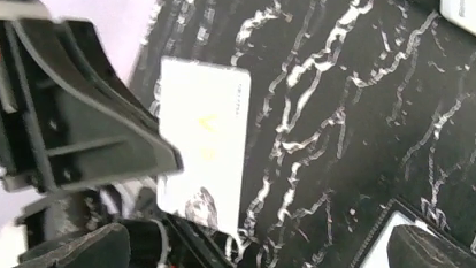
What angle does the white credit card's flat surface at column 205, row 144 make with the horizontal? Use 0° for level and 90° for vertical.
32°

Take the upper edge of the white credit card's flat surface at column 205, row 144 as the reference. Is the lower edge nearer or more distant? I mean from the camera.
More distant

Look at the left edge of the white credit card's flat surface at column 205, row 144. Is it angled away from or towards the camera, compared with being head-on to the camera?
Away

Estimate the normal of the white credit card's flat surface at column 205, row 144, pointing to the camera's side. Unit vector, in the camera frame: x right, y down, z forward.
(-0.50, 0.17, -0.85)

